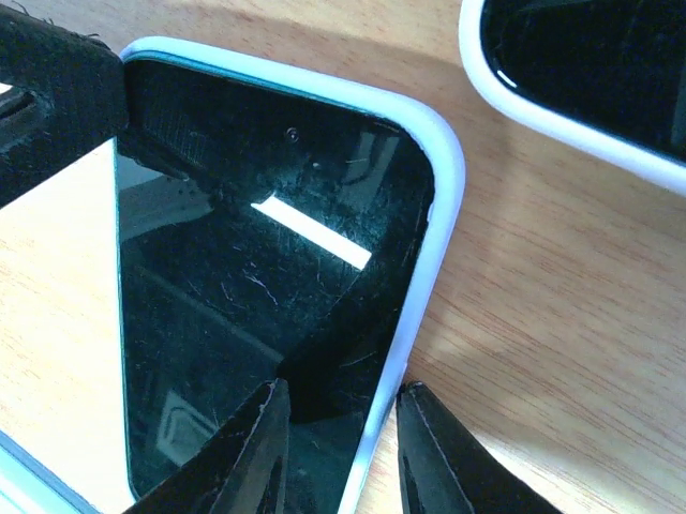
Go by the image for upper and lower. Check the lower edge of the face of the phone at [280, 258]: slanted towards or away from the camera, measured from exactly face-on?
away
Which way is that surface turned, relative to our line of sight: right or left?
left
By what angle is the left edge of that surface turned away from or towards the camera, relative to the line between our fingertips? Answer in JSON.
{"direction": "away", "degrees": 24}
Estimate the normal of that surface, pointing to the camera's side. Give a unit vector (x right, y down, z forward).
(-0.41, 0.34, -0.85)
